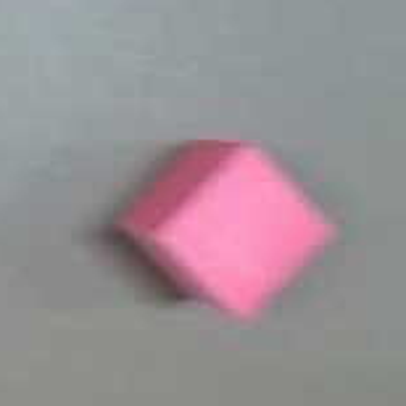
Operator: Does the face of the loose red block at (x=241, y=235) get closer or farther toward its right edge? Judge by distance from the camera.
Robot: farther
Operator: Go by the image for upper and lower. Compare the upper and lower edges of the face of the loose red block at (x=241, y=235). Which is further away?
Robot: lower
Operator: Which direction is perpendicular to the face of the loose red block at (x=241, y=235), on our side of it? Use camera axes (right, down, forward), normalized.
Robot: [0.38, 0.10, -0.92]
